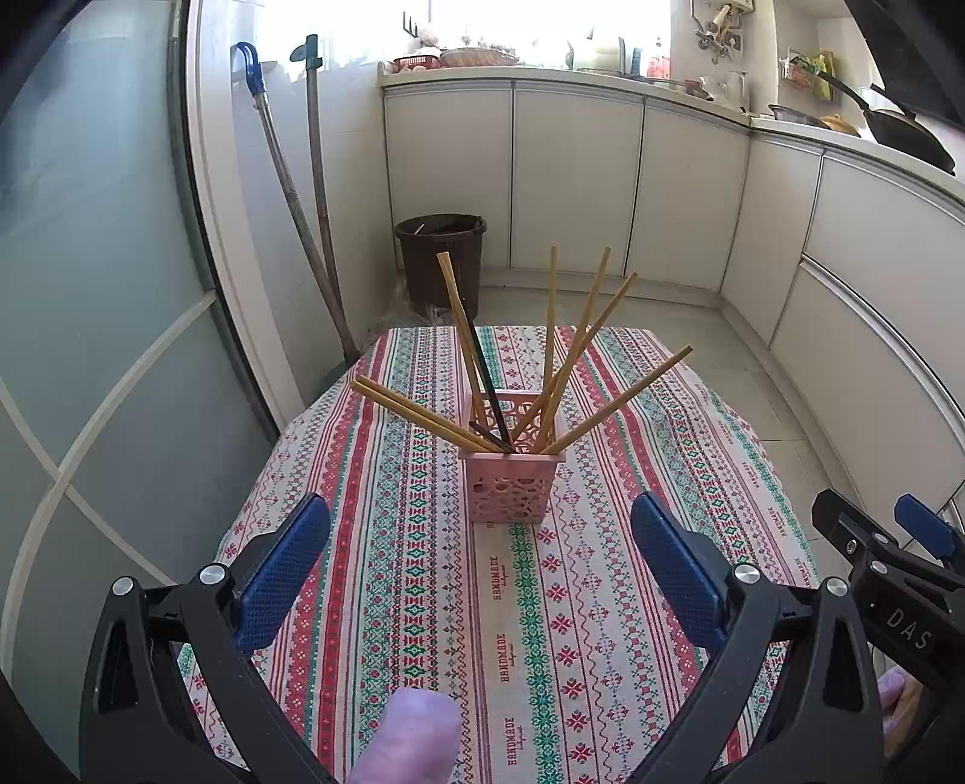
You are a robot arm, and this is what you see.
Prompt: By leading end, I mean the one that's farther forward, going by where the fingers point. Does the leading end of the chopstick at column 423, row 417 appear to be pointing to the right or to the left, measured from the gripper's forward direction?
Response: right

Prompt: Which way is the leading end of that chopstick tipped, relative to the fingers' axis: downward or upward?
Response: down

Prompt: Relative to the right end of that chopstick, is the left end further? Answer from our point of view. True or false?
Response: false

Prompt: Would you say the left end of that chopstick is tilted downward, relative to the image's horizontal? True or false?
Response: false

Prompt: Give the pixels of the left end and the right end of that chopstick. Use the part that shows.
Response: column 352, row 379 and column 496, row 454

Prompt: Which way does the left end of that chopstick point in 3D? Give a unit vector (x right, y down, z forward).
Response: (-0.50, -0.37, -0.78)

